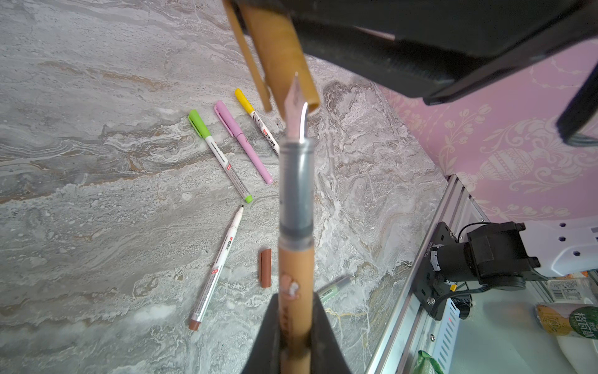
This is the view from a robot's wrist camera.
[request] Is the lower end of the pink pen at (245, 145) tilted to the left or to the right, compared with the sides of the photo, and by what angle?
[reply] right by 35°
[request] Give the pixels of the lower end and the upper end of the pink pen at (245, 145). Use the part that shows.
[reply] (271, 183) and (216, 102)
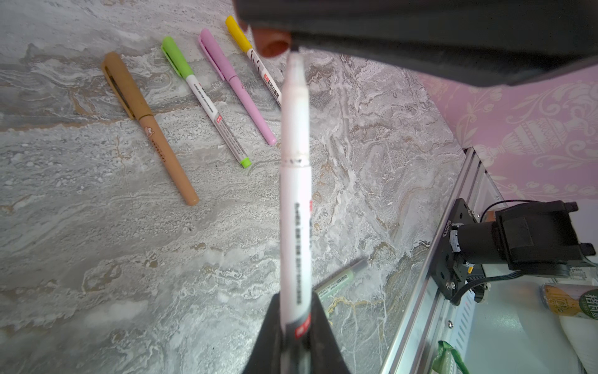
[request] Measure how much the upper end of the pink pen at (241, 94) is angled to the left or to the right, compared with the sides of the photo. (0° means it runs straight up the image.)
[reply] left by 34°
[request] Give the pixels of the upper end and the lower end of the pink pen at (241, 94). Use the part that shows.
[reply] (200, 31) and (274, 143)
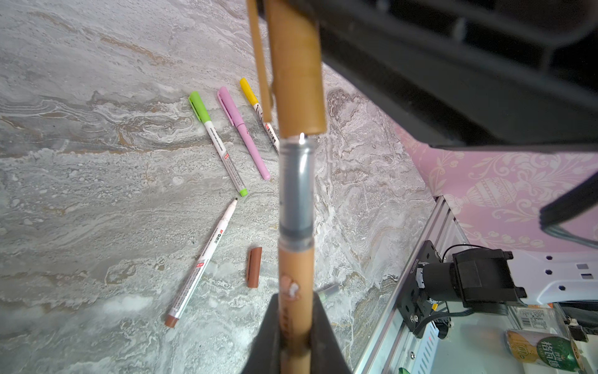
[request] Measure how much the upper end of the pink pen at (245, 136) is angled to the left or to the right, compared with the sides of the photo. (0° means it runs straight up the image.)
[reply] left by 29°
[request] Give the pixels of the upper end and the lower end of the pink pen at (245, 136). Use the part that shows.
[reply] (219, 88) and (268, 179)
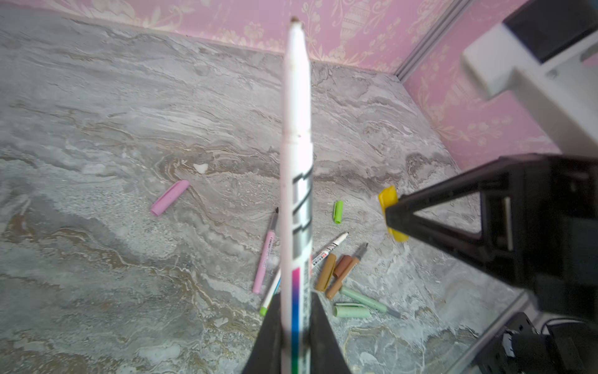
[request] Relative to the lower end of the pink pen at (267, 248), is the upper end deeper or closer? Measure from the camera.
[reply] deeper
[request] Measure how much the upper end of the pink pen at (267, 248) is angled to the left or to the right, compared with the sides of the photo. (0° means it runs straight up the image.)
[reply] right by 14°
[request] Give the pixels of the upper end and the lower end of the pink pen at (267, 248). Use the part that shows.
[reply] (277, 207) and (255, 293)
